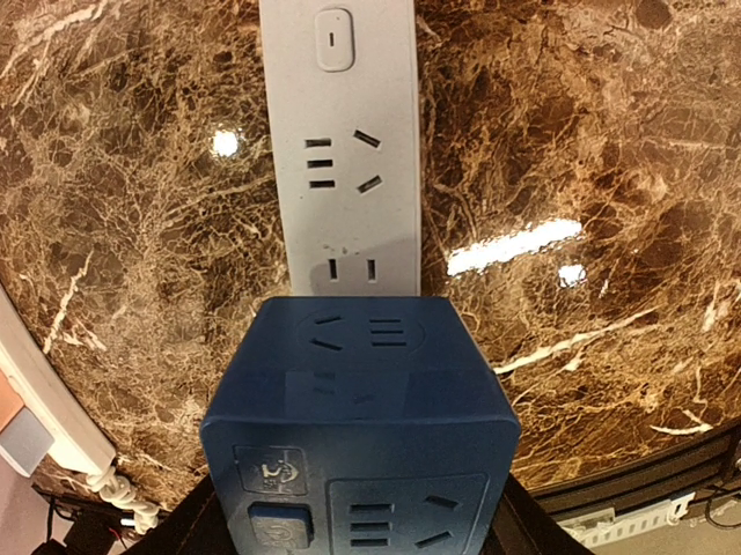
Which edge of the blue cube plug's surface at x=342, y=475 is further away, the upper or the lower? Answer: Lower.
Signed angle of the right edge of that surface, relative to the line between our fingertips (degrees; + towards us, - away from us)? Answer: -1
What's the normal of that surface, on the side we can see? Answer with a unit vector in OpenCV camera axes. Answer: [0.04, 0.27, -0.96]
